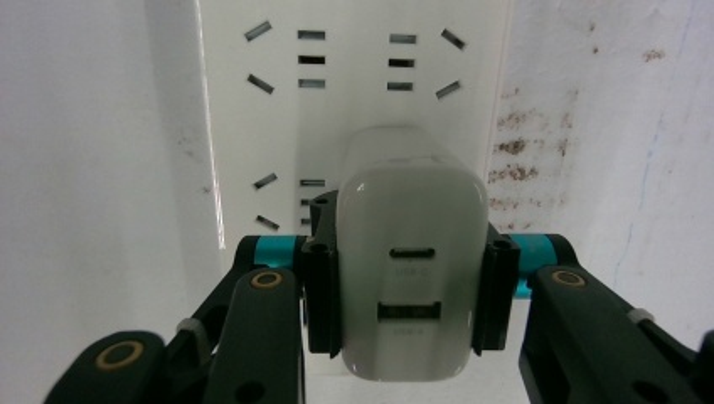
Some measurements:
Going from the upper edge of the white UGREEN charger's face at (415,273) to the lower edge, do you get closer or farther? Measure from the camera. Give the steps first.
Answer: Normal (right, down, forward): [0.02, 0.30, -0.95]
Result: farther
